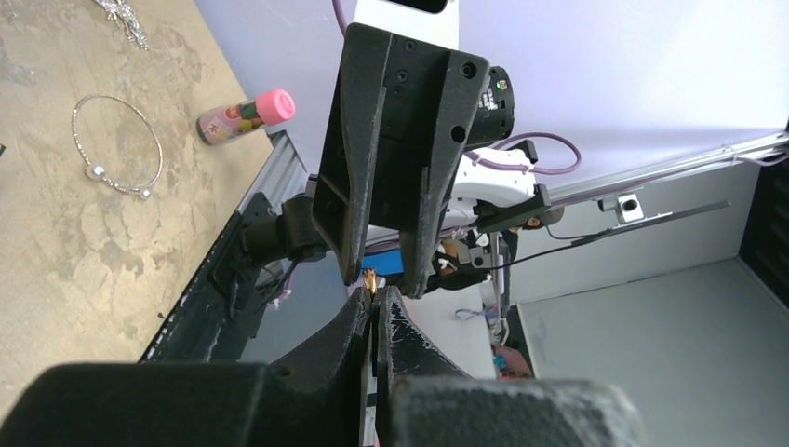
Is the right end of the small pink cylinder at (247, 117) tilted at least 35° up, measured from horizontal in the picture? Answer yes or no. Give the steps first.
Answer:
Ends: right (293, 101); left (198, 134)
Result: no
